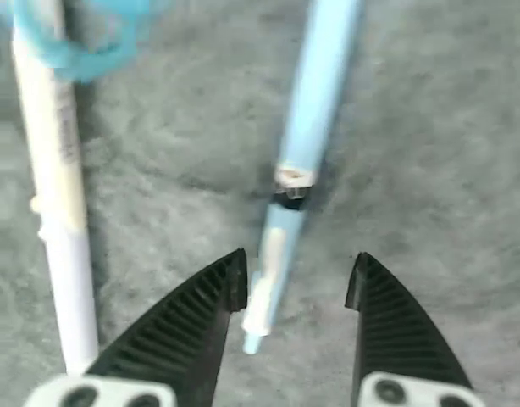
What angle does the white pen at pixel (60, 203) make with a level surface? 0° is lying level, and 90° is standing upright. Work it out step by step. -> Ends: upper (36, 26); lower (84, 372)
Axis, lower to upper (right, down, forward): (0.09, -0.90, -0.42)
Up: (-0.04, 0.44, -0.90)
Result: 1 deg
